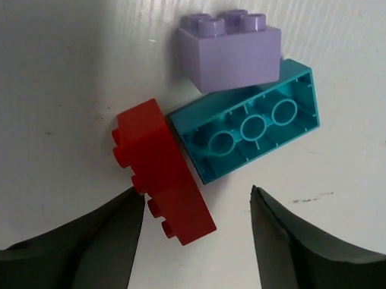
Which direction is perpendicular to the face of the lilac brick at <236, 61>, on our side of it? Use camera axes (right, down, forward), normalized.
(0.23, 0.43, -0.87)
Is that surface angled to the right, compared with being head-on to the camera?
Yep
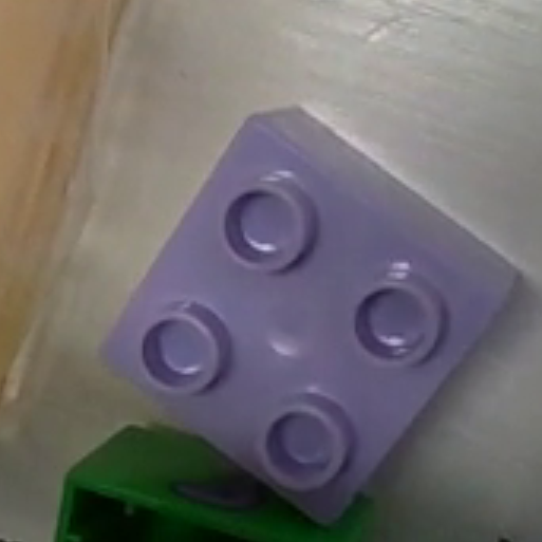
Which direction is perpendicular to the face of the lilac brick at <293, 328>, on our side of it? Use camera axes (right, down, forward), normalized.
(-0.24, 0.17, -0.96)
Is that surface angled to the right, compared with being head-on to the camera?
Nope
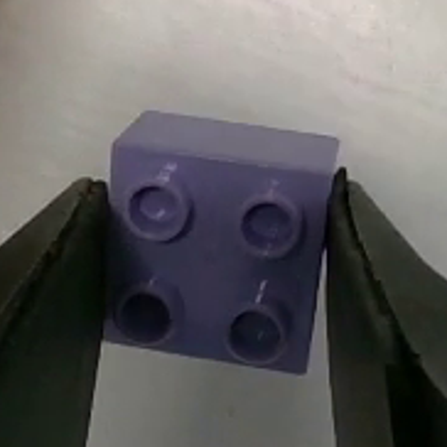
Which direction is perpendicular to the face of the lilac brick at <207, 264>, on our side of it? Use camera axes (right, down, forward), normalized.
(-0.09, 0.36, -0.93)
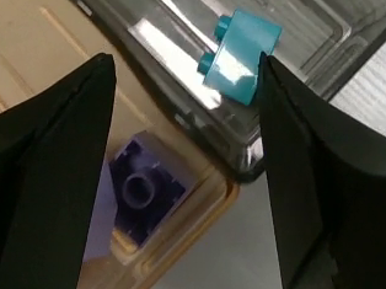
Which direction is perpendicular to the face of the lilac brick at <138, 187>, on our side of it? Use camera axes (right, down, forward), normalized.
(-0.19, 0.14, -0.97)
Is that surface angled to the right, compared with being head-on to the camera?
Nope
